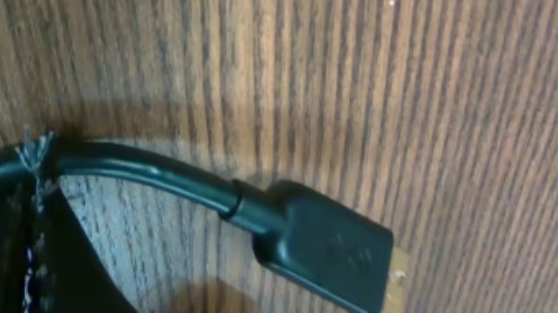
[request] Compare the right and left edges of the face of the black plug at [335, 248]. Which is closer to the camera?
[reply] the left edge
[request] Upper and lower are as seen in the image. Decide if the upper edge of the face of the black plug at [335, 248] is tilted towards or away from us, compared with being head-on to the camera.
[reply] towards us
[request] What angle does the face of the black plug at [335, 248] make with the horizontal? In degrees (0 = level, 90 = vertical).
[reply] 26 deg
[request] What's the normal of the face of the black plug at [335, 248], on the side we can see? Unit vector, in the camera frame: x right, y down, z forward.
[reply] [0.63, 0.21, -0.74]
